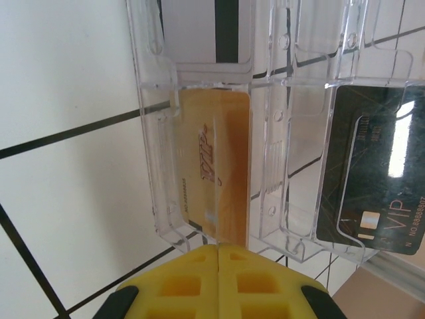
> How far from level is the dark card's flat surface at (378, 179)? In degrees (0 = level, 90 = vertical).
54 degrees
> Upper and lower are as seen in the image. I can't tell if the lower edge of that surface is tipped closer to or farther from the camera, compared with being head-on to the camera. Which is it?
farther
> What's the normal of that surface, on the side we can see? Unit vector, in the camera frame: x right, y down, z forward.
(-0.29, 0.42, -0.86)
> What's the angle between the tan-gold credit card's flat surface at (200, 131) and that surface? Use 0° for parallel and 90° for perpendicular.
25 degrees
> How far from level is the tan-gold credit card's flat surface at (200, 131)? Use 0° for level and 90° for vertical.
78 degrees
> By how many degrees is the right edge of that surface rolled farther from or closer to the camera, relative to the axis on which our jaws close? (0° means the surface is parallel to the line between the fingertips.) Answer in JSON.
{"direction": "closer", "degrees": 41}
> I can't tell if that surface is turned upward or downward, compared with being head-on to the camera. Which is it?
down
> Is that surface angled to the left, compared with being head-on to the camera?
yes
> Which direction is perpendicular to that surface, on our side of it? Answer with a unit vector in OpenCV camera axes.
(-0.66, 0.26, -0.71)
